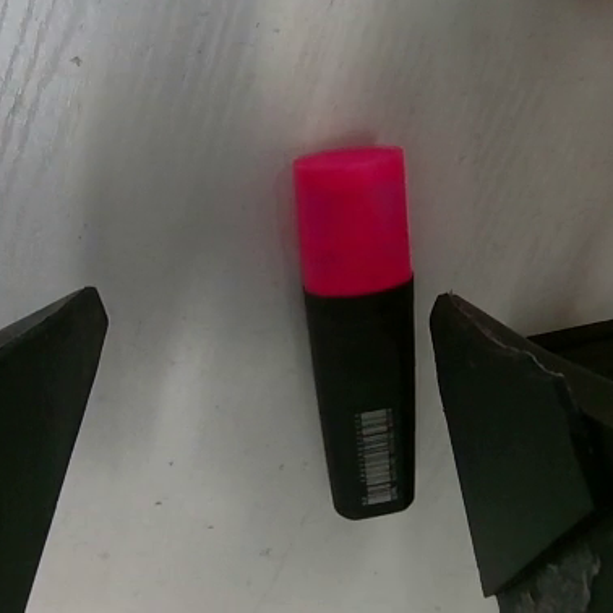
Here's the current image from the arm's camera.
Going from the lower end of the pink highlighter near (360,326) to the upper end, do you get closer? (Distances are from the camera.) Yep
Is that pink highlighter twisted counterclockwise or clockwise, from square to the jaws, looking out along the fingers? Counterclockwise
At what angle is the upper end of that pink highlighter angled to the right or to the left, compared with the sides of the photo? To the left by 5°
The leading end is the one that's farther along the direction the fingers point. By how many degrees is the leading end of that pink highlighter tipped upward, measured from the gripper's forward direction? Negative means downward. 61
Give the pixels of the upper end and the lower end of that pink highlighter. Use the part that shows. (345,149) and (377,517)
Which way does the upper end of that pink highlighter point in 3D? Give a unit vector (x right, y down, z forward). [-0.11, -0.88, -0.47]
